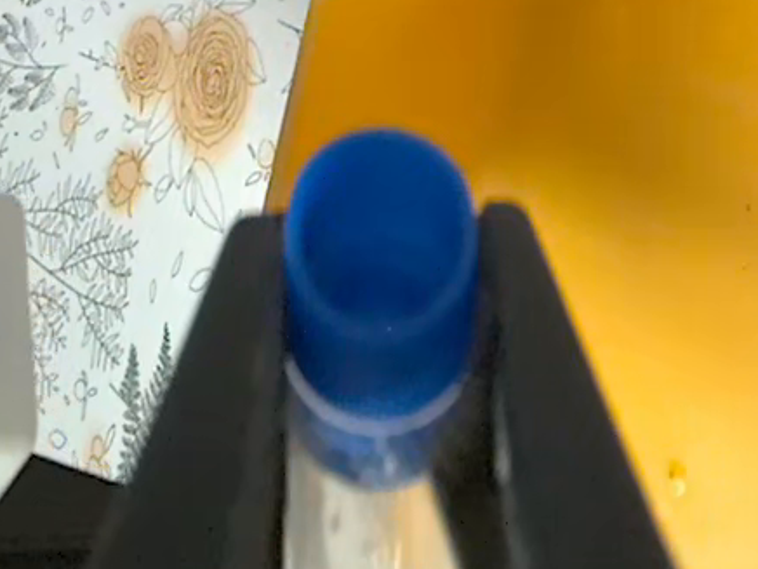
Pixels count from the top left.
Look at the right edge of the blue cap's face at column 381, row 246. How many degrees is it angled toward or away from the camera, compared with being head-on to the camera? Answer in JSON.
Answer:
{"direction": "away", "degrees": 1}
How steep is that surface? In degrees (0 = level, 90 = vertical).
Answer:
44 degrees.
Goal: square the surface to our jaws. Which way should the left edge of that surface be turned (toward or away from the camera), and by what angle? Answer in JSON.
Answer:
{"turn": "none", "degrees": 0}
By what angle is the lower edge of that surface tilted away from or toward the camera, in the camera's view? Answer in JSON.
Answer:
{"direction": "away", "degrees": 4}
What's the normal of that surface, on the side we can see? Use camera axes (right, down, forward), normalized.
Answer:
x=0.01, y=0.10, z=-1.00
